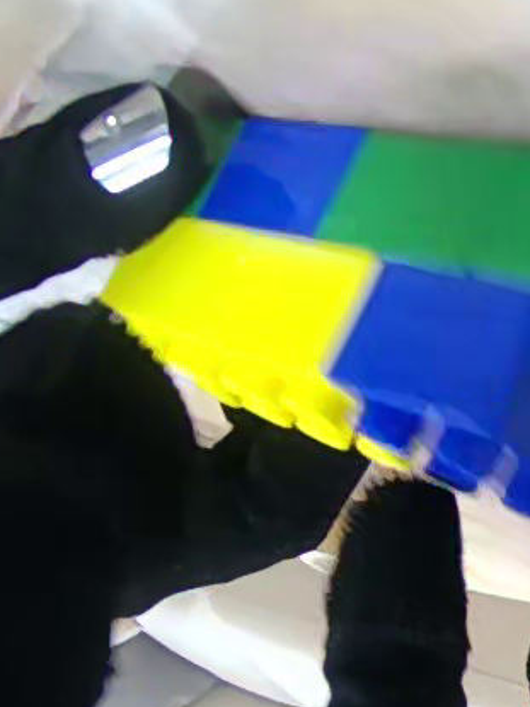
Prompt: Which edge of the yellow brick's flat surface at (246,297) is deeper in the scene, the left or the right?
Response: Left

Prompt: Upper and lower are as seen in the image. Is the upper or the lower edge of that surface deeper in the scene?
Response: Upper

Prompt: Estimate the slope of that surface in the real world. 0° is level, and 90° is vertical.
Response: 89°

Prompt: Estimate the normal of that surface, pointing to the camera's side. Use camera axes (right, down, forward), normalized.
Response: x=-0.69, y=-0.48, z=-0.55

